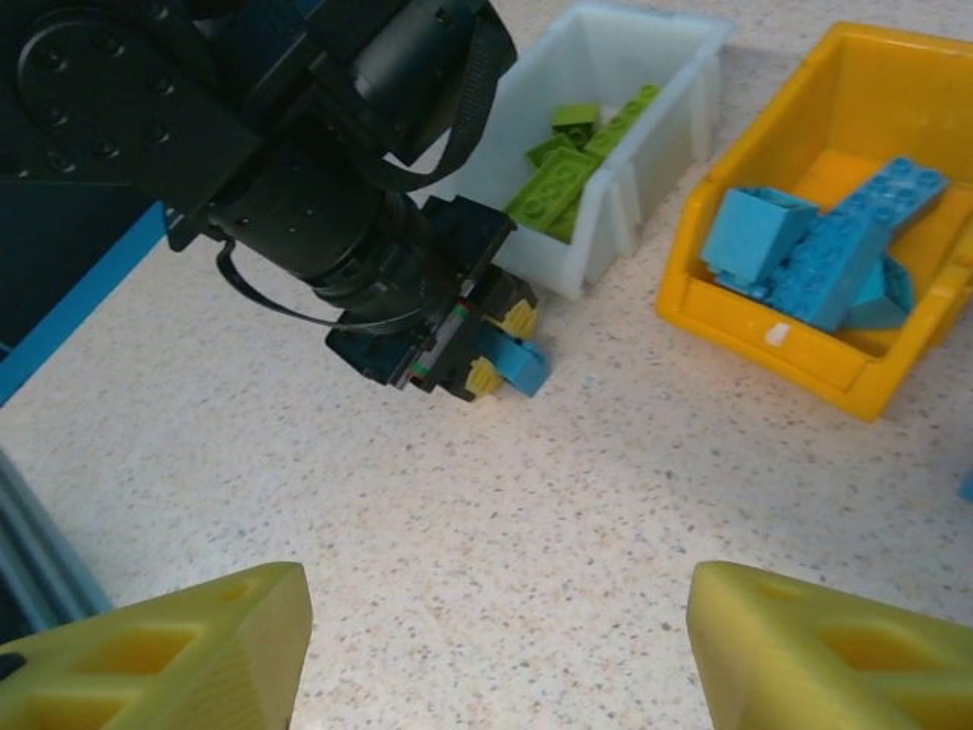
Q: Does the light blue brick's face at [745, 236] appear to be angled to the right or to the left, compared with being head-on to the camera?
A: Left
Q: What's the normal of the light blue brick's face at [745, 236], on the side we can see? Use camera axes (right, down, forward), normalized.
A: (-0.65, 0.30, -0.70)
